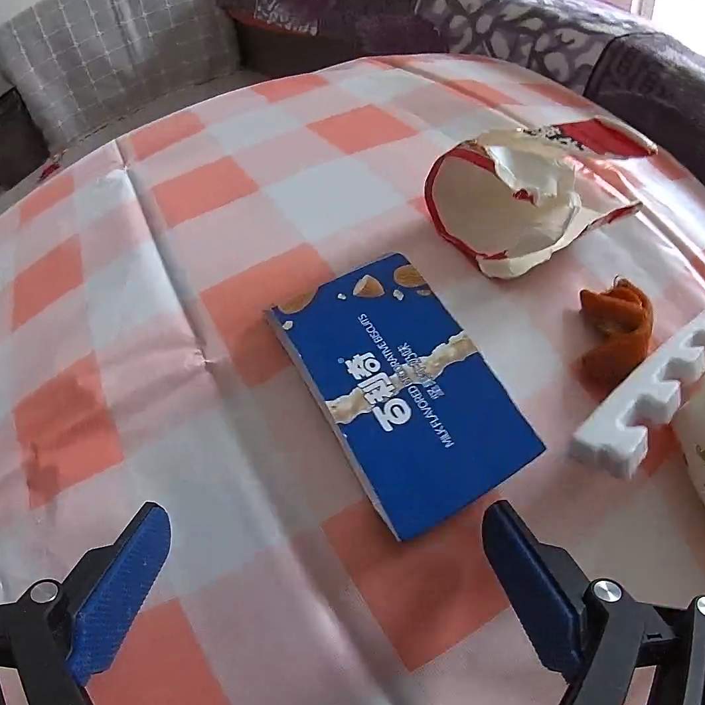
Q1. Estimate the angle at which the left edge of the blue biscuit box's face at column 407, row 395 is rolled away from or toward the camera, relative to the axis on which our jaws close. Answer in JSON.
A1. {"direction": "away", "degrees": 9}

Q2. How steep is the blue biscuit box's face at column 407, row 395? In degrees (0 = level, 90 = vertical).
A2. 5 degrees

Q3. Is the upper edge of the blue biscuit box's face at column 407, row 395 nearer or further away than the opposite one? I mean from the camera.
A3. Further away

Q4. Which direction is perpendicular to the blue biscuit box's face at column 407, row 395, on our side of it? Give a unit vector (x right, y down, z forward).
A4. (-0.11, -0.48, -0.87)

